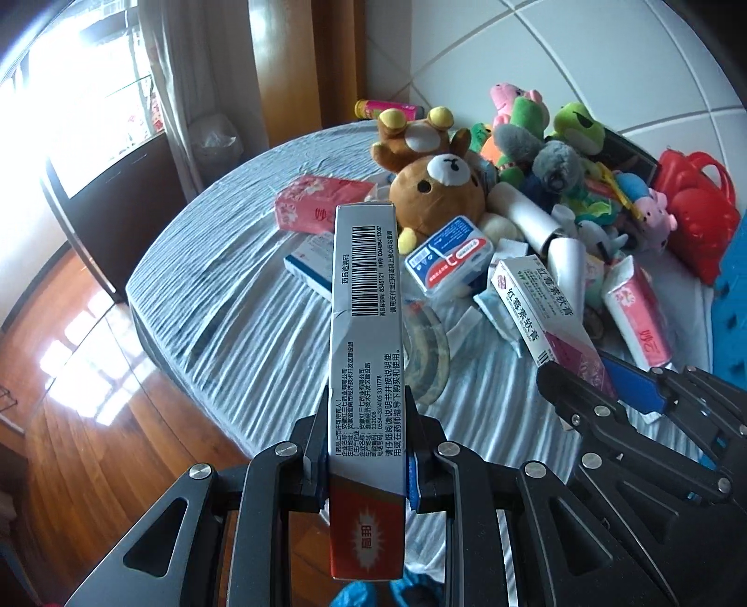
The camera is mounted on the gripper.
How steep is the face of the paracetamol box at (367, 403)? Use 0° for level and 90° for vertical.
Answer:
19°.
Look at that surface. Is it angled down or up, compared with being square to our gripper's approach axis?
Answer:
Up.
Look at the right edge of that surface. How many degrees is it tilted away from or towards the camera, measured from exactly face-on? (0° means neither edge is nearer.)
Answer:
2° towards the camera.
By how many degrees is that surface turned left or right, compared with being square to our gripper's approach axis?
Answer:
3° left.
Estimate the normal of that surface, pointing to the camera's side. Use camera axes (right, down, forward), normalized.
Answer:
[-0.01, -0.34, -0.94]
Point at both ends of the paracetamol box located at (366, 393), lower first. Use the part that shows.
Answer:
(365, 579) and (367, 202)
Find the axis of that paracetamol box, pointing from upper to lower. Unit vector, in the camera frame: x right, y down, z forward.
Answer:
[0.00, 0.94, -0.34]
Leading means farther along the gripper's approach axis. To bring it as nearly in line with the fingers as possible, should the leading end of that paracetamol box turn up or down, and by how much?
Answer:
Turn it 58° down.
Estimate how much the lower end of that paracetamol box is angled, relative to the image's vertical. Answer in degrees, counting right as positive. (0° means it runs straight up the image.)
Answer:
0
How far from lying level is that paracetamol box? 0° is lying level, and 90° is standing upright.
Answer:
19°.
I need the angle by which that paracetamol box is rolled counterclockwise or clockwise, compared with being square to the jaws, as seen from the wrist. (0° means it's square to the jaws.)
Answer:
0°.
